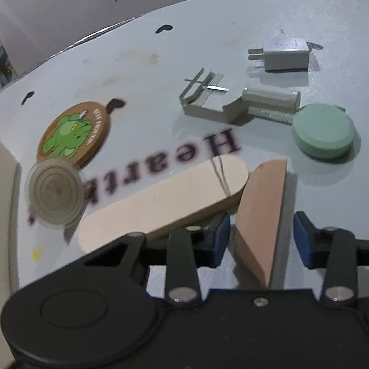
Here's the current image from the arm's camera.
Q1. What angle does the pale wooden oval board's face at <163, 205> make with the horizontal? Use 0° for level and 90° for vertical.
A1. 1°

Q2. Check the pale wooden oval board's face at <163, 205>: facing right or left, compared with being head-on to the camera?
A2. left

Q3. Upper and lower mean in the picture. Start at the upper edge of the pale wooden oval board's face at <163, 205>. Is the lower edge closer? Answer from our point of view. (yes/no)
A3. yes

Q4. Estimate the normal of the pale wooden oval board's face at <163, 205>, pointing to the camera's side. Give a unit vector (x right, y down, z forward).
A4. (-0.29, -0.52, -0.80)

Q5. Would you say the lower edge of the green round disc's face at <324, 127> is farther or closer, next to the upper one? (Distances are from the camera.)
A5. closer

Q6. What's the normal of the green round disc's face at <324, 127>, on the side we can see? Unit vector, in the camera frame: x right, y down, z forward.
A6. (-0.25, -0.48, -0.84)

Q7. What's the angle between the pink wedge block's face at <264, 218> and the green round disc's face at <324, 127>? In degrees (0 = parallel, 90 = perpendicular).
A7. 4°

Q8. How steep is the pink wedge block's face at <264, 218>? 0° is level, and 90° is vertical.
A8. 1°

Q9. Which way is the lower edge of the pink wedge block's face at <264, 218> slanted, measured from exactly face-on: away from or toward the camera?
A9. toward

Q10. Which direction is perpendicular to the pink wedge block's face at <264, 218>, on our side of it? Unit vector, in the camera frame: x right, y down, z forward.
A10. (-0.30, -0.52, -0.80)

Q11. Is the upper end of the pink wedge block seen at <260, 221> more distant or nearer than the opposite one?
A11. more distant

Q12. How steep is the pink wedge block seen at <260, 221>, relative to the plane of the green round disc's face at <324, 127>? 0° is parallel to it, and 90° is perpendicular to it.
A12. 1°

